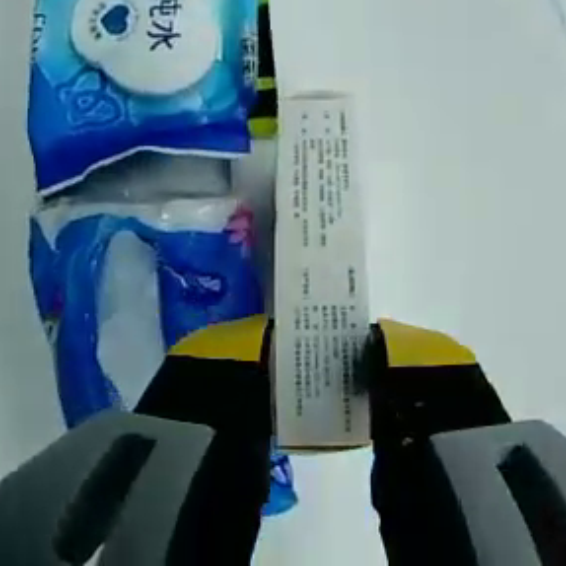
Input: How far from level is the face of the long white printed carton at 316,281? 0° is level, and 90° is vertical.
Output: 12°
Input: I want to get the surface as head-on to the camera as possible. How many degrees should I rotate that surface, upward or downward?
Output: turn it 7° downward
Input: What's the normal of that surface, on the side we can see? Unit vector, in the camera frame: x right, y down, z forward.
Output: [-0.01, -0.12, -0.99]
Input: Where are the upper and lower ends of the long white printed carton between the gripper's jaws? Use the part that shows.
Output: 314,93 and 321,452
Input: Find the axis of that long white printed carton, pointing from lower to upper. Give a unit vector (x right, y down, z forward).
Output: [0.01, -0.99, 0.12]
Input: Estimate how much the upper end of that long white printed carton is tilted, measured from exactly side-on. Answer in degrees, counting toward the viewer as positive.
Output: -10
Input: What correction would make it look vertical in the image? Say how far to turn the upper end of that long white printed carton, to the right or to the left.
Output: turn it 1° to the right
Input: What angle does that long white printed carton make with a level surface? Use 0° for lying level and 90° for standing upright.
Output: 9°
